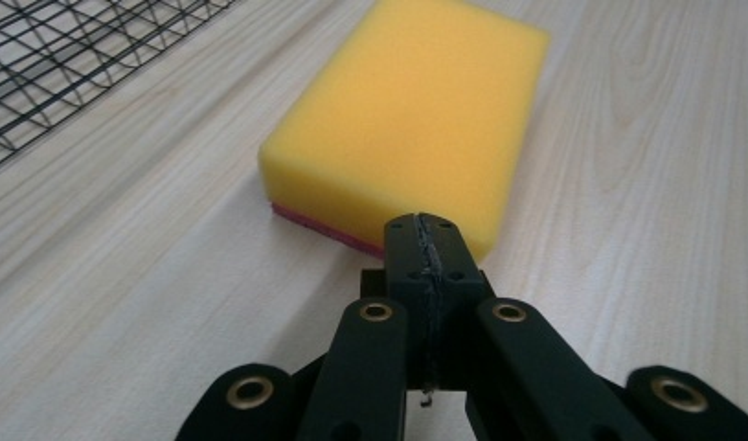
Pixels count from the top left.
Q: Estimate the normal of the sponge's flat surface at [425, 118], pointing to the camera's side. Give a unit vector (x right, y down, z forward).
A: [0.12, -0.47, -0.87]
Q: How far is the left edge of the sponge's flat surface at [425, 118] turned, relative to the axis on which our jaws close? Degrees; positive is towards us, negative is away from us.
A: 8
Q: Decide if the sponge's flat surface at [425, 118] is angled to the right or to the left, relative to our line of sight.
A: Right
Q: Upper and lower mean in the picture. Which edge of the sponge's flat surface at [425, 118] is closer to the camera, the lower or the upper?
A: Lower
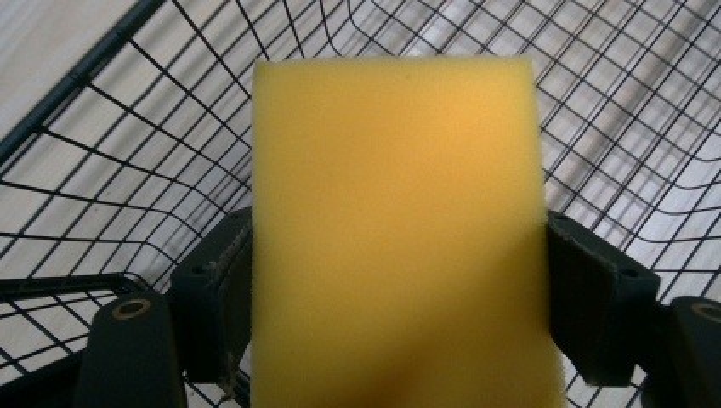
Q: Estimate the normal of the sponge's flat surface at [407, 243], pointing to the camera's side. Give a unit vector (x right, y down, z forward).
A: [0.03, -0.06, -1.00]
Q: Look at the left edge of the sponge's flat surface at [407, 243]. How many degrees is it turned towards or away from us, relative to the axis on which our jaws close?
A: Towards by 2 deg
